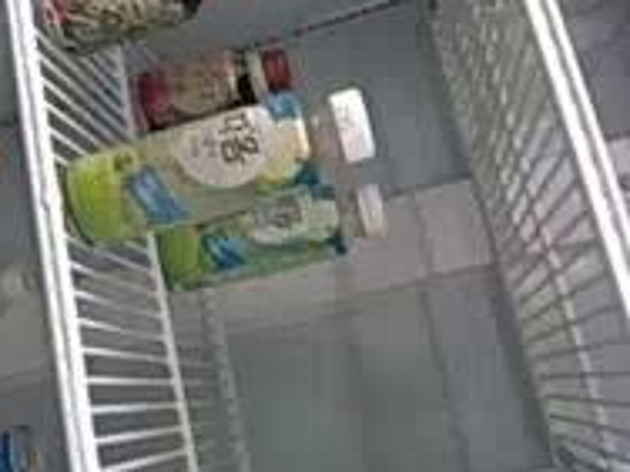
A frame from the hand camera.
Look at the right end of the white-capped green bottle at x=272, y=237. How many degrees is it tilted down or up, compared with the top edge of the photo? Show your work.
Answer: Ends: right x=384, y=207; left x=162, y=267
Result: Up by 15°.
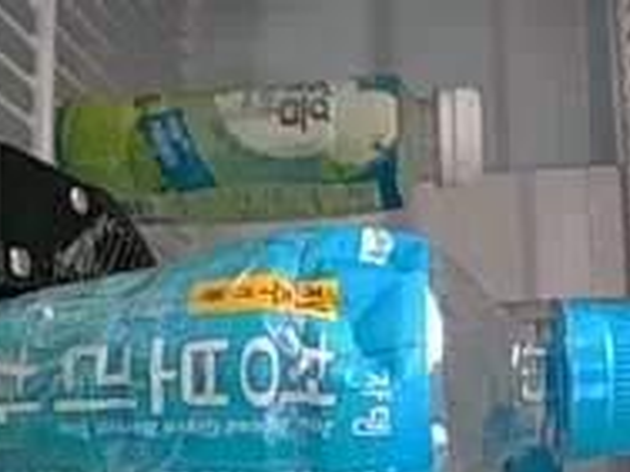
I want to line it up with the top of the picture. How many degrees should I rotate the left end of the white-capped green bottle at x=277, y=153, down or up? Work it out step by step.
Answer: Ends: left x=60, y=169; right x=481, y=140
Result: Turn it up by 4°.
